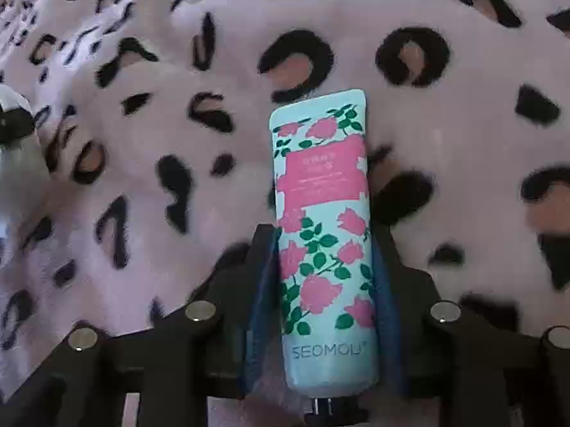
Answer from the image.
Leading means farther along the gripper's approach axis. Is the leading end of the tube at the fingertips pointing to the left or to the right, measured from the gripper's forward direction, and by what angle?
left by 3°
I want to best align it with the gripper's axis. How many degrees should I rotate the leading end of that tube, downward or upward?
turn it down by 35°
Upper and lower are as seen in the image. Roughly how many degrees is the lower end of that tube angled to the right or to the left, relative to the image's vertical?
right by 3°
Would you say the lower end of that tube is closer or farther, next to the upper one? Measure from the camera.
closer
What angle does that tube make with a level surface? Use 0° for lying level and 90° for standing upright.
6°
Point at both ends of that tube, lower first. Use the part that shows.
(333,403) and (316,92)
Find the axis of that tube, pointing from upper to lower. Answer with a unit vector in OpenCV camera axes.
[0.00, 0.88, -0.47]
